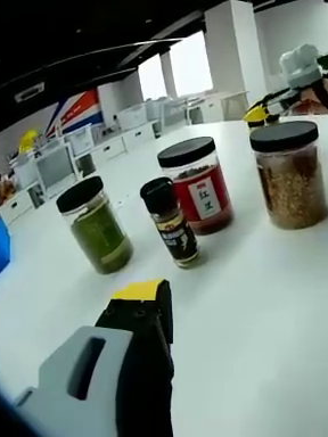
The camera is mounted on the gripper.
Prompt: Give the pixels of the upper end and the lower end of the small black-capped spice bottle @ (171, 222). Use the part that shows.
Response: (152, 181) and (192, 263)

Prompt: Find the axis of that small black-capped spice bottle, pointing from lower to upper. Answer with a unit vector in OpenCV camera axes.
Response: (-0.41, -0.81, -0.41)

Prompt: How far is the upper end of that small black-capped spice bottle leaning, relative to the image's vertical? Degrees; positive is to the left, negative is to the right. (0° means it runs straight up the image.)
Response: 26

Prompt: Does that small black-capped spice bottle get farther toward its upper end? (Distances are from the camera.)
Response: no

